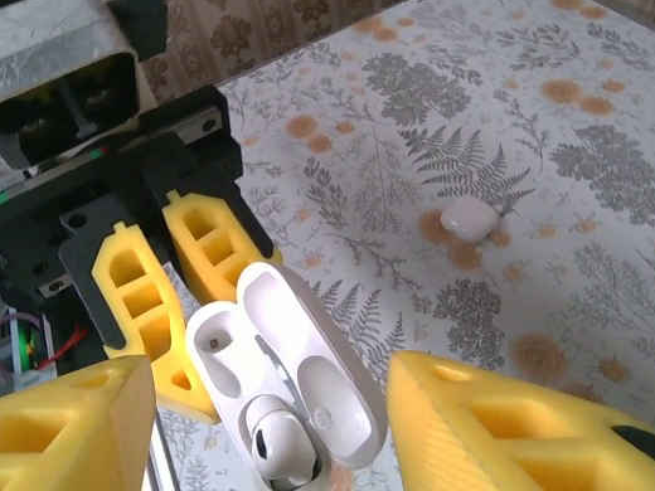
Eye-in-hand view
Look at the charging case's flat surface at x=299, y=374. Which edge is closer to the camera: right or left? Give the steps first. Normal (right, down, forward): [-0.59, 0.08, -0.80]
Result: the right edge
